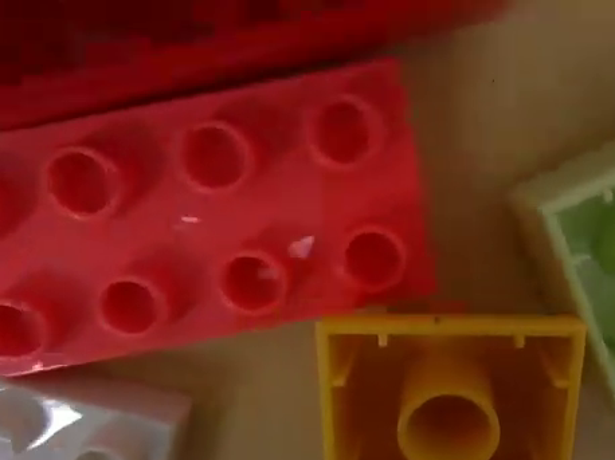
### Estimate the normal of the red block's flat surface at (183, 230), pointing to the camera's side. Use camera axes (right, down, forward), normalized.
[-0.16, 0.16, -0.97]

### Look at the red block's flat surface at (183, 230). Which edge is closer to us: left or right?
The right edge

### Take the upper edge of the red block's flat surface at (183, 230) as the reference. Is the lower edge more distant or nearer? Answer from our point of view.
More distant

